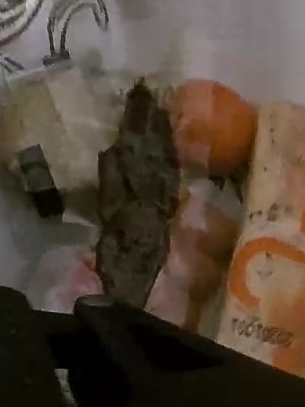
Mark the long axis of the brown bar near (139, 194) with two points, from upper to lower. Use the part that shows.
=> (145, 81) and (126, 306)
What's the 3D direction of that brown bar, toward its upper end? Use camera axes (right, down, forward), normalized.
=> (0.07, -0.95, 0.29)
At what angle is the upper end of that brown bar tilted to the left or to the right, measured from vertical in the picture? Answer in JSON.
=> {"direction": "right", "degrees": 5}
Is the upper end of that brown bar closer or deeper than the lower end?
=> deeper
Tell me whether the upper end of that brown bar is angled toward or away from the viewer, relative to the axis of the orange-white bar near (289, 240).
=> toward
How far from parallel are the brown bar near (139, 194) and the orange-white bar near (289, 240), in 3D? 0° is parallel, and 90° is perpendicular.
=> 18°
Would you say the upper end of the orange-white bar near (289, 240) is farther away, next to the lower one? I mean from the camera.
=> yep
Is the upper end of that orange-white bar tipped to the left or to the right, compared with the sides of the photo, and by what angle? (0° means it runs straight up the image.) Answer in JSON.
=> {"direction": "right", "degrees": 9}
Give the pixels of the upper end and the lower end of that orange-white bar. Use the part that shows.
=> (304, 103) and (259, 374)
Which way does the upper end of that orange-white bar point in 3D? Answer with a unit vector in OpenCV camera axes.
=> (0.25, -0.82, 0.51)
